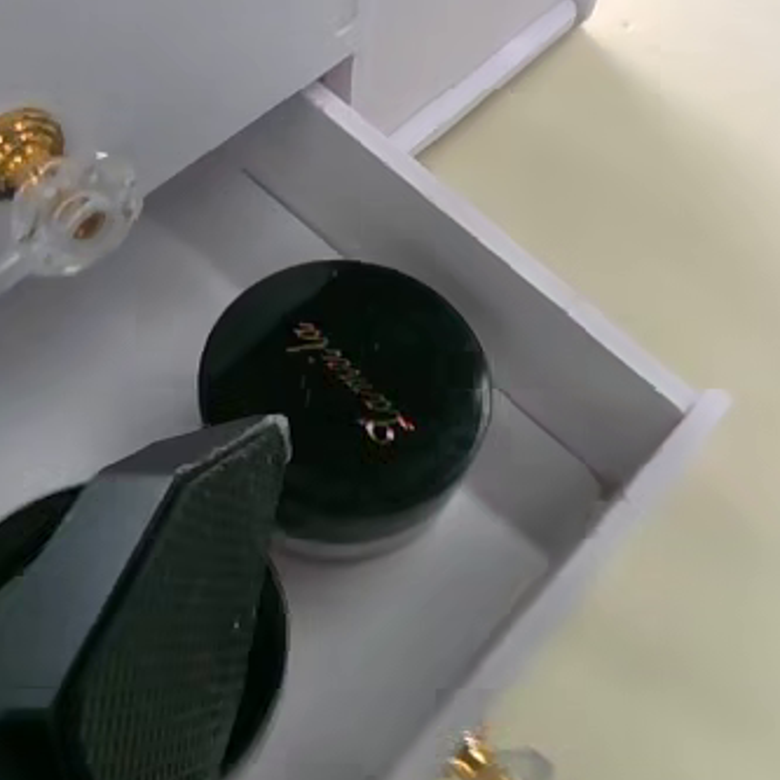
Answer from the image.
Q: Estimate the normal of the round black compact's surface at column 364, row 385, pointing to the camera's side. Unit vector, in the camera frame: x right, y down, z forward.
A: [0.13, -0.45, -0.88]
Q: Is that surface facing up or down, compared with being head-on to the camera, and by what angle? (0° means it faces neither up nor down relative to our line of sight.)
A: 27° up.
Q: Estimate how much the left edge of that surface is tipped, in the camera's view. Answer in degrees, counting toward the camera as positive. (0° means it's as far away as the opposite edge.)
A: 7
